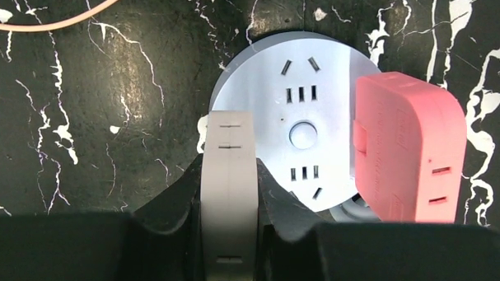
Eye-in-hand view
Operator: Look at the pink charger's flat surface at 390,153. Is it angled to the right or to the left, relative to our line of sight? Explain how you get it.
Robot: Normal (right, down, forward): (-0.98, 0.16, -0.11)
Result: left
